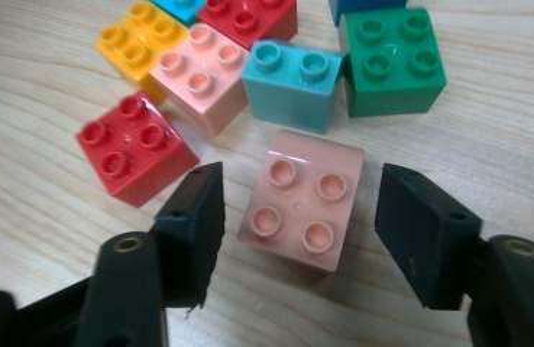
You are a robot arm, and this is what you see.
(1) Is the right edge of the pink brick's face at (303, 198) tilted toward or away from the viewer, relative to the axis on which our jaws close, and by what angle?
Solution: toward the viewer by 7°
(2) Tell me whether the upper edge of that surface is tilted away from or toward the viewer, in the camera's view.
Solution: away from the viewer
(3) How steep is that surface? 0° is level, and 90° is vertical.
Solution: 1°
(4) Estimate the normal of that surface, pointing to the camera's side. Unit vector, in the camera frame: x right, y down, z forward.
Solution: (-0.12, -0.32, -0.94)
